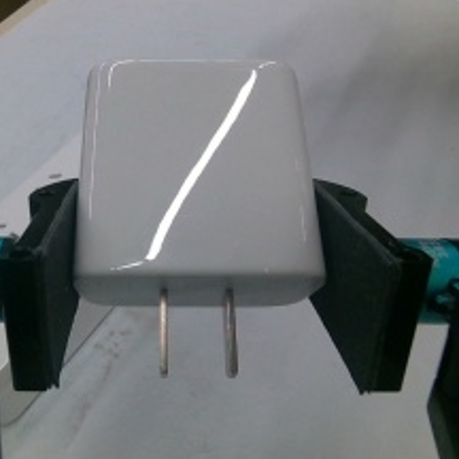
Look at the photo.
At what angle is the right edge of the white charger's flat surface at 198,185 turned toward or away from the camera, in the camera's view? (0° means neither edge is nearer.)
4 degrees away

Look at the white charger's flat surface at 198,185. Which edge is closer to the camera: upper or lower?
lower

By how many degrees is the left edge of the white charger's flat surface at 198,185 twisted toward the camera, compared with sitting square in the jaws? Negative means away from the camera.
-2

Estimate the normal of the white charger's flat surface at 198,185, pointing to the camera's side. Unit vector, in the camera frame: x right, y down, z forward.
[0.12, -0.39, -0.91]

